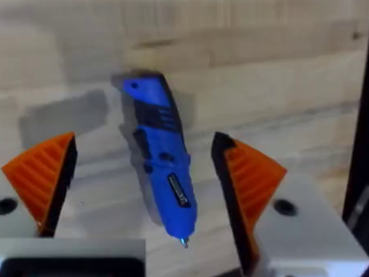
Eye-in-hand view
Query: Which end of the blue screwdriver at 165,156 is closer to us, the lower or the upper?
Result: Upper
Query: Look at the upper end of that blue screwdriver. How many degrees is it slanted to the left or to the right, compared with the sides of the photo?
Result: Left by 14°
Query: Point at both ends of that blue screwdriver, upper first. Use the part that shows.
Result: 145,71 and 187,246
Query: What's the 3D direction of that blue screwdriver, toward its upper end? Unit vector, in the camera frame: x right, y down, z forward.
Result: (-0.20, -0.93, -0.32)
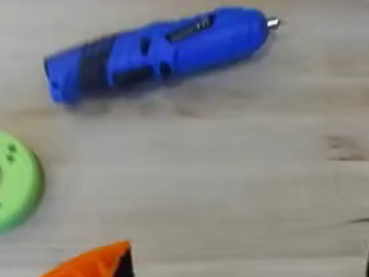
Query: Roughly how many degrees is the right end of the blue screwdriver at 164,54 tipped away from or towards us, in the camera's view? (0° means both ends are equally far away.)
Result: Away by 5°
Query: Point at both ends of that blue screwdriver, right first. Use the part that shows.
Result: 278,26 and 46,84
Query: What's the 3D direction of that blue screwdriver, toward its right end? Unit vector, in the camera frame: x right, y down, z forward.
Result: (0.96, -0.27, 0.08)
